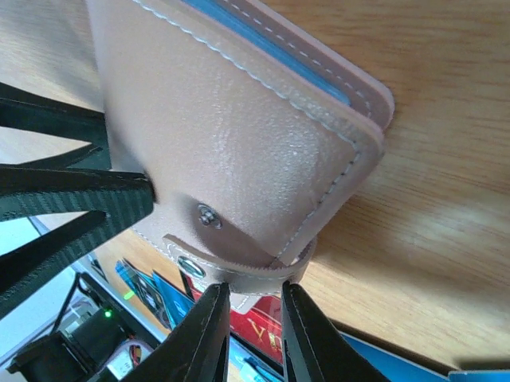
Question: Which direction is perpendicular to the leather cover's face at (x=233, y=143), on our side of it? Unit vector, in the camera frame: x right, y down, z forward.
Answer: x=-0.60, y=0.55, z=-0.58

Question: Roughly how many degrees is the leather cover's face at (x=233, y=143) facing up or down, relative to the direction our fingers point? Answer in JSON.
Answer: {"direction": "down", "degrees": 17}

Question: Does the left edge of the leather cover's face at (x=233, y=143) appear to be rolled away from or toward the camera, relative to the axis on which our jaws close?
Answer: away

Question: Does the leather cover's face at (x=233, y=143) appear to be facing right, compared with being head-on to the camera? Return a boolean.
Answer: false

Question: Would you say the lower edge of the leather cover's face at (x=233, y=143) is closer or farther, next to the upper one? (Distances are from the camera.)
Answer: farther

